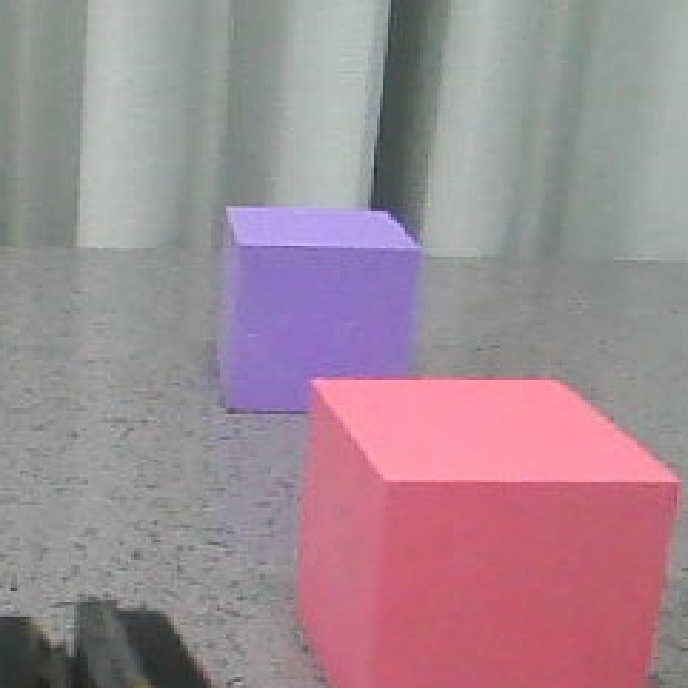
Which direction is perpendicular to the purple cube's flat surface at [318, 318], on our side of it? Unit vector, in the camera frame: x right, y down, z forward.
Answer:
(0.17, 0.32, -0.93)
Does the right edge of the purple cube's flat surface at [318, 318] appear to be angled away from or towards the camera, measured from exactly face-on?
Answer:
Away.
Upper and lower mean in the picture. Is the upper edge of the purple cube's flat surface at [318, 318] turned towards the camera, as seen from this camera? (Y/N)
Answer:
Y
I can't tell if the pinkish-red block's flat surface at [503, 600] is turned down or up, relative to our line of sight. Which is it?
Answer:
Down.
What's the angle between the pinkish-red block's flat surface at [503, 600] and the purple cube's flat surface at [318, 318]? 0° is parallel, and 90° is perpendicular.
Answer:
4 degrees.
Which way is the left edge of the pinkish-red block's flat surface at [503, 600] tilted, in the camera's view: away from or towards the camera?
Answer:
Towards.
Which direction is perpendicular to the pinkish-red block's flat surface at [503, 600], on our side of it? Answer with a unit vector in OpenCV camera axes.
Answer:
(0.23, 0.32, -0.92)
